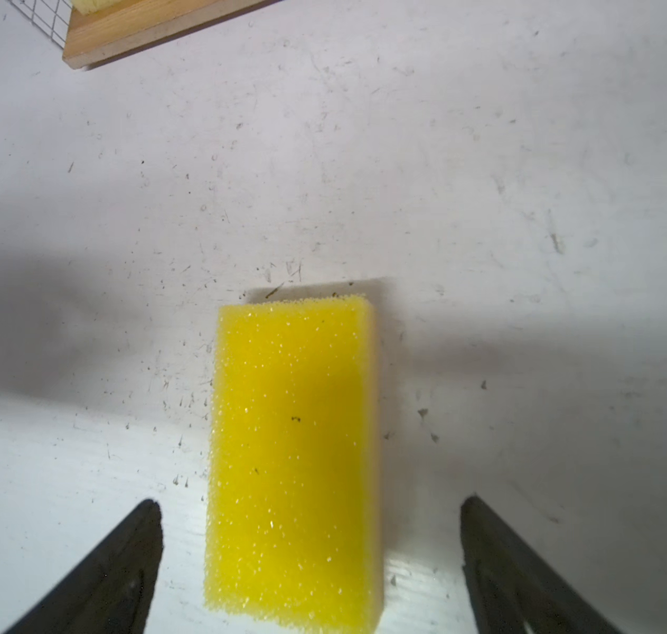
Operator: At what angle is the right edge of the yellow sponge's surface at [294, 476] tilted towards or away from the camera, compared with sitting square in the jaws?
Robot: towards the camera by 21 degrees
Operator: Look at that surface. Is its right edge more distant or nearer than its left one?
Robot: nearer
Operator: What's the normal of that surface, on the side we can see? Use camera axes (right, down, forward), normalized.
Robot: x=-0.29, y=-0.16, z=-0.94
